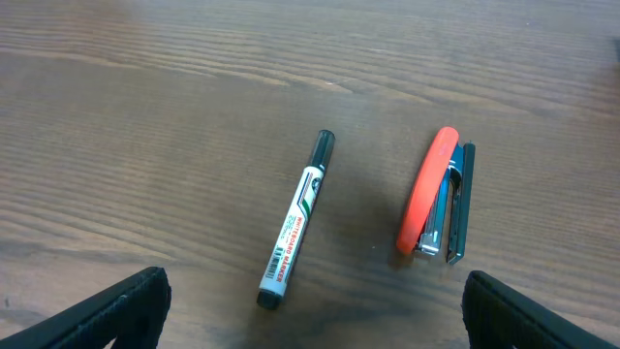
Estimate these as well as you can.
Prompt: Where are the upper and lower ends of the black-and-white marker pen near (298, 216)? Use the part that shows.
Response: (330, 131) and (264, 307)

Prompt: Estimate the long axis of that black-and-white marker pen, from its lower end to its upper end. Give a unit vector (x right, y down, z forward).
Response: (0.30, -0.80, 0.52)

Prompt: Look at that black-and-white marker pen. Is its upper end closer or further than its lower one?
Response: further

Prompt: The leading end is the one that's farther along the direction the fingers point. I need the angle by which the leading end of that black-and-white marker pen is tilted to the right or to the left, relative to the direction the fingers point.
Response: right by 20 degrees

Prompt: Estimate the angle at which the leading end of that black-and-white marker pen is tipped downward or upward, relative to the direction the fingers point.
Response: up by 31 degrees

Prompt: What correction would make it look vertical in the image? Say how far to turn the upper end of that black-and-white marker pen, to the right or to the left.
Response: turn it left by 20 degrees

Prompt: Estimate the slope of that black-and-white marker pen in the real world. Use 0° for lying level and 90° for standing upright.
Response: 1 degree

